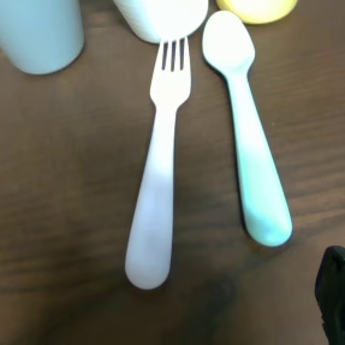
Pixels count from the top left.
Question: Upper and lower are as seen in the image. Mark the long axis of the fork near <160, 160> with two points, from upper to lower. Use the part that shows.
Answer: <176, 36> and <143, 289>

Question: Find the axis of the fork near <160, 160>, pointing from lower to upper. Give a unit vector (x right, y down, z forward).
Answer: (0.10, -0.86, 0.51)

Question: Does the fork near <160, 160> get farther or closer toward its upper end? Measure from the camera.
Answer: farther

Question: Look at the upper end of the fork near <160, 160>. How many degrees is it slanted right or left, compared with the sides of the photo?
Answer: right by 7 degrees

